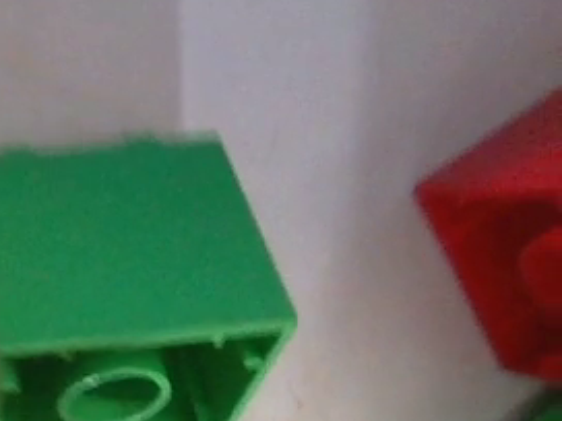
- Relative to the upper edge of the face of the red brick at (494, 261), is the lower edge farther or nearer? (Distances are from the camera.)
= Farther.
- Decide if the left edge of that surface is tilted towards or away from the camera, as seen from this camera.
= Away.
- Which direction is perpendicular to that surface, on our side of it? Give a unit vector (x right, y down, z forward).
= [-0.65, 0.57, -0.51]
